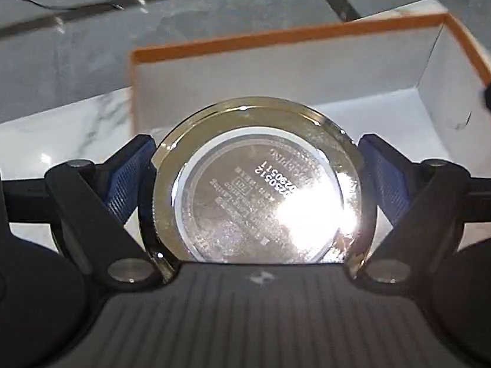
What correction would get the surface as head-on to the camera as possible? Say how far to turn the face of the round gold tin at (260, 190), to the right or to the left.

0 degrees

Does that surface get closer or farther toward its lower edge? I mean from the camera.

closer

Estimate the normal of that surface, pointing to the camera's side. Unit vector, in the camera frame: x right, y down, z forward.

(-0.04, -0.28, -0.96)

